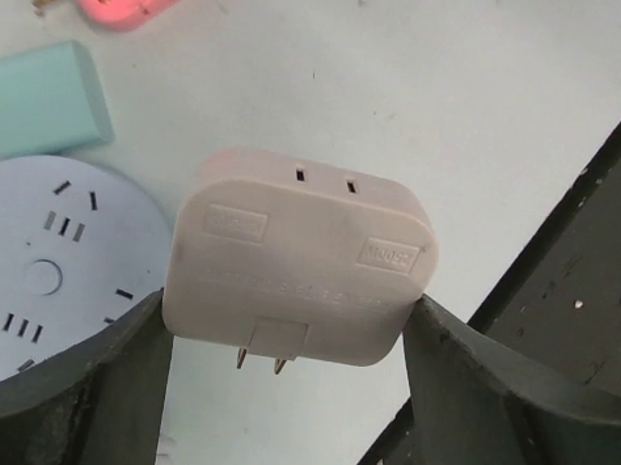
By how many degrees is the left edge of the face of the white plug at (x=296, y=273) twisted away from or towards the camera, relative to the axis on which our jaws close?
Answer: 2 degrees towards the camera
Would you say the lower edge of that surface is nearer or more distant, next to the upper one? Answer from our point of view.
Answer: More distant
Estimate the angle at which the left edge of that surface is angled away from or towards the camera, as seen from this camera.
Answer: 2 degrees towards the camera
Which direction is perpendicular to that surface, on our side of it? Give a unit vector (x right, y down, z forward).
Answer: [0.05, 0.55, -0.83]
